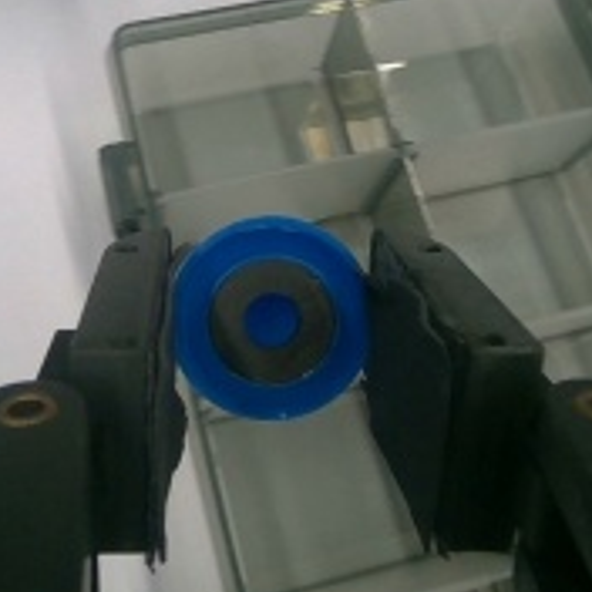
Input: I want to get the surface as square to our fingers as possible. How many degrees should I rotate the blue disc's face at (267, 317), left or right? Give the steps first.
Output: Normal (right, down, forward): (0.07, 0.19, -0.98)
Fingers: (-0.12, -0.38, 0.92)
Result: turn it 3° right
